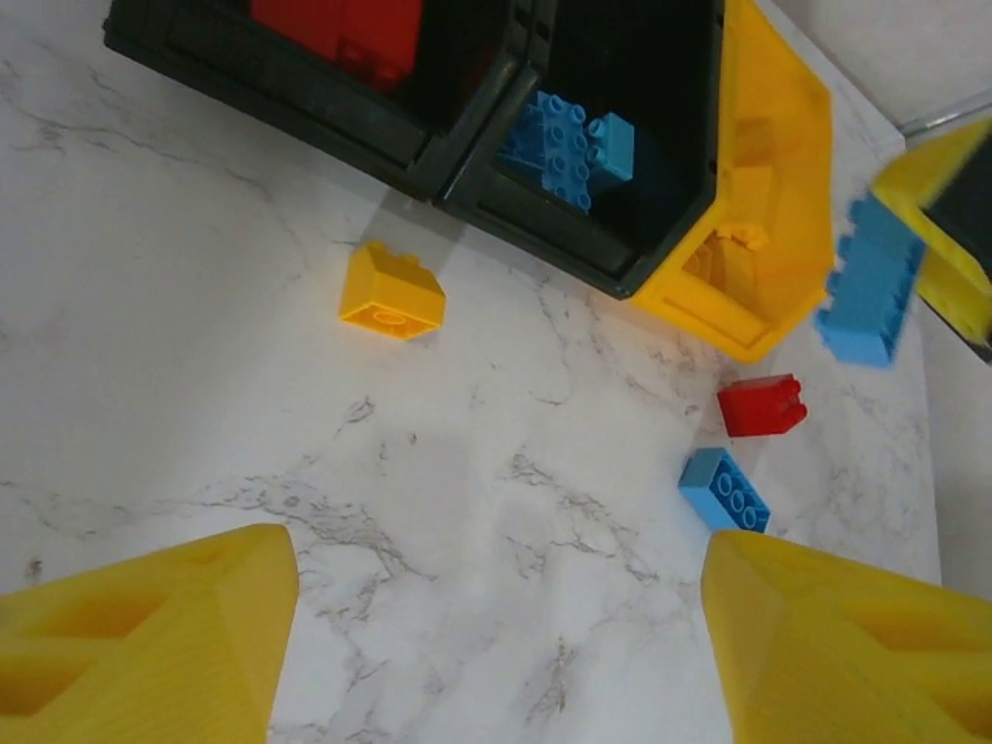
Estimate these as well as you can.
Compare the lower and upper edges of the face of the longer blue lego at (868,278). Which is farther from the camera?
upper
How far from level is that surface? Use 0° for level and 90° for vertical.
61°
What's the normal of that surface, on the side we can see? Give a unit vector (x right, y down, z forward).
x=-0.39, y=-0.30, z=-0.87
